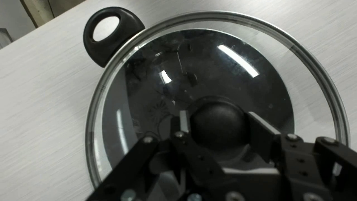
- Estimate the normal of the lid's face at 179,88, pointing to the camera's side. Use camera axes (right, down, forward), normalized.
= x=-0.07, y=-0.14, z=-0.99
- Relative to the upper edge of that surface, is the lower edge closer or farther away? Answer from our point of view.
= Closer.
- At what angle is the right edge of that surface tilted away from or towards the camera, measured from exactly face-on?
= Towards by 4 degrees.
